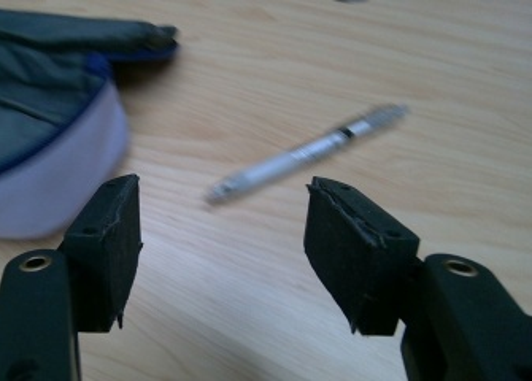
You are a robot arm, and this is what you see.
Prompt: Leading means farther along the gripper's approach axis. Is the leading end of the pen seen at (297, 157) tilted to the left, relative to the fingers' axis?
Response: No.

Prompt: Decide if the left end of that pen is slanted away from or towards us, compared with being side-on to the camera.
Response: Towards us.

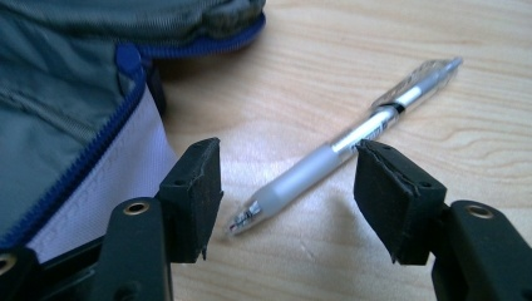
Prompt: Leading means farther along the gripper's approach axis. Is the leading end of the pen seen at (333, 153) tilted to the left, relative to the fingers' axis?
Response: No.

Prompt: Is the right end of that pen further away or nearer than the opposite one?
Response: Further away.

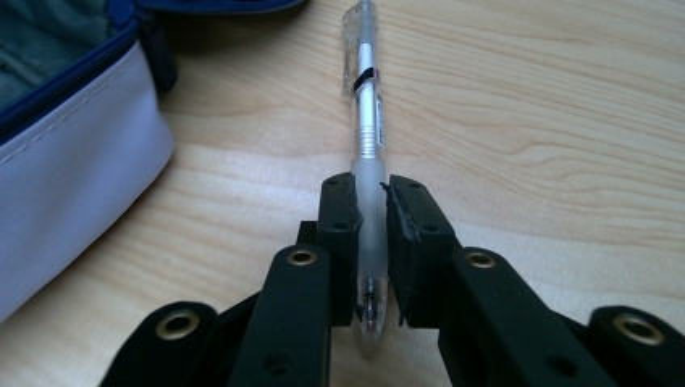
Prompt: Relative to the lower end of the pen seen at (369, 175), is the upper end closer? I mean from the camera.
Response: No.

